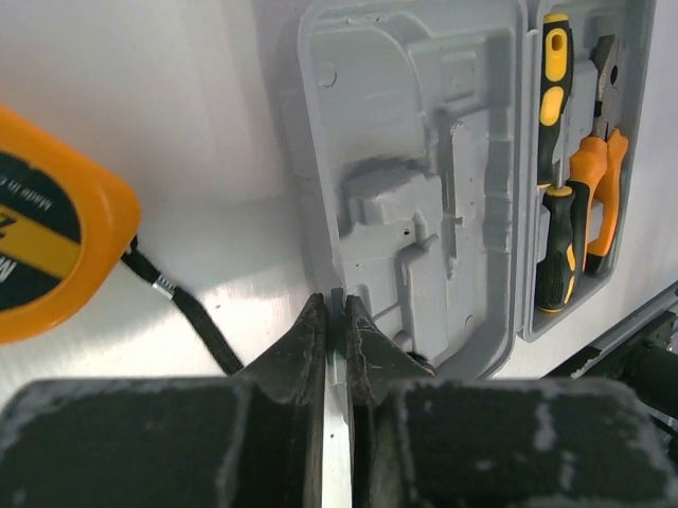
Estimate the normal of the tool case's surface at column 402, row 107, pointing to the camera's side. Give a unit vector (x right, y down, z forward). [0.50, 0.20, -0.84]
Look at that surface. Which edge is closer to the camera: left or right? Left.
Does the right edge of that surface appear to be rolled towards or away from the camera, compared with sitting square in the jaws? Away.
